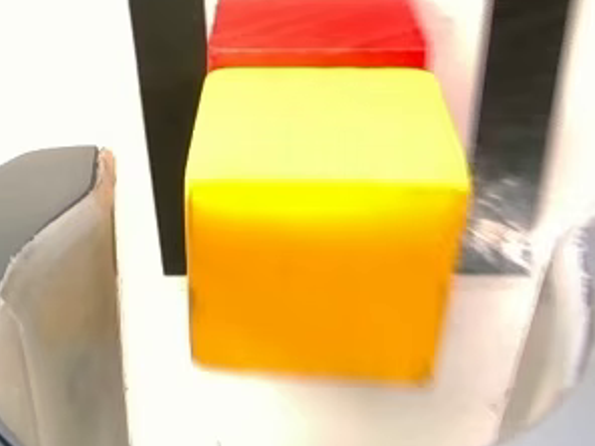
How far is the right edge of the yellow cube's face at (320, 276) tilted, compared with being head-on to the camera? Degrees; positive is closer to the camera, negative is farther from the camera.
-3

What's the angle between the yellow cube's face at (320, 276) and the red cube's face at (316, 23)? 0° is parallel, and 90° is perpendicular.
85°

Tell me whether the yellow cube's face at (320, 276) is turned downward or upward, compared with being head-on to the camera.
down

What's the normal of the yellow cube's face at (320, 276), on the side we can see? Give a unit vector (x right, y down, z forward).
x=0.03, y=0.50, z=-0.86

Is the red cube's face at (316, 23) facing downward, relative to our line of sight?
no

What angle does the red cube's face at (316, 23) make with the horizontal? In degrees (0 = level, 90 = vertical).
89°

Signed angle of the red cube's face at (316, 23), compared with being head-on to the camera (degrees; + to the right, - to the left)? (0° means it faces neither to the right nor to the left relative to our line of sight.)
5

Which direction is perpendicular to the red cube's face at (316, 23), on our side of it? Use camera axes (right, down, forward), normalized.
x=0.05, y=-0.82, z=-0.57

